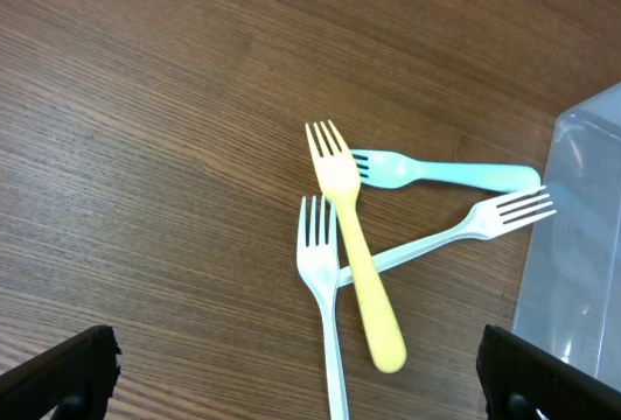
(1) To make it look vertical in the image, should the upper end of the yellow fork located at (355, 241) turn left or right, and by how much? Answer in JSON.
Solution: {"turn": "right", "degrees": 16}
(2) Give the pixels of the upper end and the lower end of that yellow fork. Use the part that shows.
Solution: (321, 119) and (392, 372)
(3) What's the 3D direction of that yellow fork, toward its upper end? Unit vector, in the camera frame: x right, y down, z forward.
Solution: (-0.27, -0.96, 0.03)
